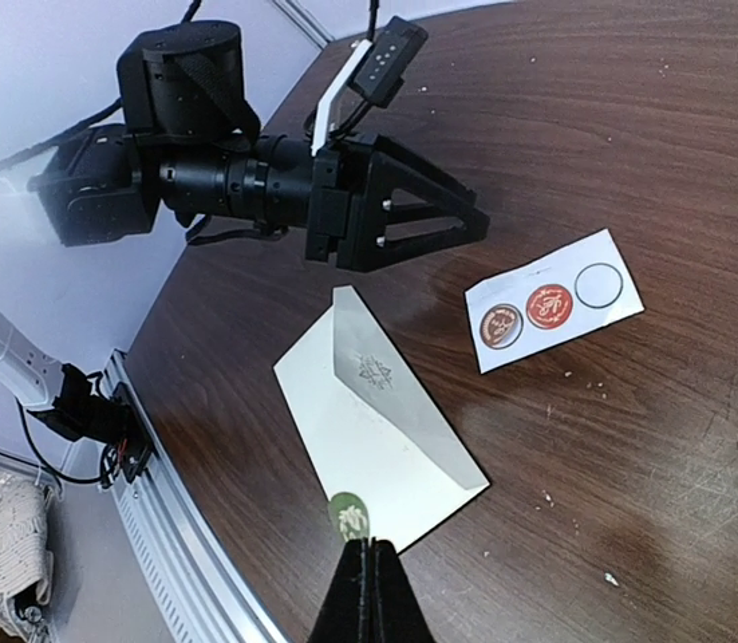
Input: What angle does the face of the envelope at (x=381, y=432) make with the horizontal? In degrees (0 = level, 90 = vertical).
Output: 1°
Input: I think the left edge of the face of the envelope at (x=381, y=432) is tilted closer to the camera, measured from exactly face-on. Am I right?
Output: no
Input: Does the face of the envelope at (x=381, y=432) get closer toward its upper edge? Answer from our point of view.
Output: no
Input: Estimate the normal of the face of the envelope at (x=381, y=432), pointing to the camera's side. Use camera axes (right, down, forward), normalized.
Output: x=-0.60, y=-0.41, z=-0.69
